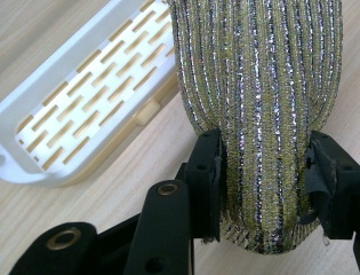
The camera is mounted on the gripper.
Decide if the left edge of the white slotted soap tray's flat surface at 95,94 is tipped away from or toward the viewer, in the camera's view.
away
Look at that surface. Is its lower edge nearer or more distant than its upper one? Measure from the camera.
nearer
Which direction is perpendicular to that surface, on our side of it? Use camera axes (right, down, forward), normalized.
x=-0.33, y=-0.26, z=-0.91
